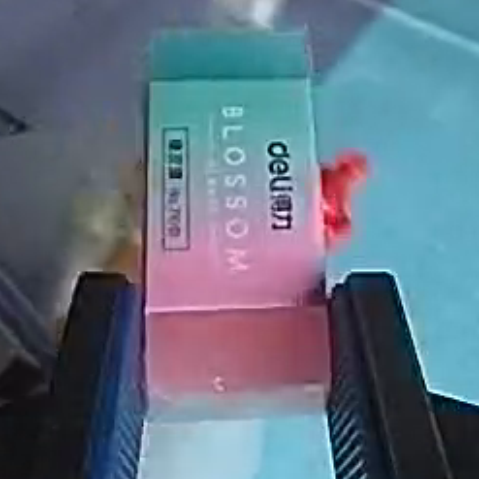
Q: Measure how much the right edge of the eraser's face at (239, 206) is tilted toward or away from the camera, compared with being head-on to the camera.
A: toward the camera by 3 deg
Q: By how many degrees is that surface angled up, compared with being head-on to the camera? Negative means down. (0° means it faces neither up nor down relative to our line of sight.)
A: 29
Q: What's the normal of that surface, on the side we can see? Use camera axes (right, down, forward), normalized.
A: x=-0.04, y=-0.46, z=-0.89
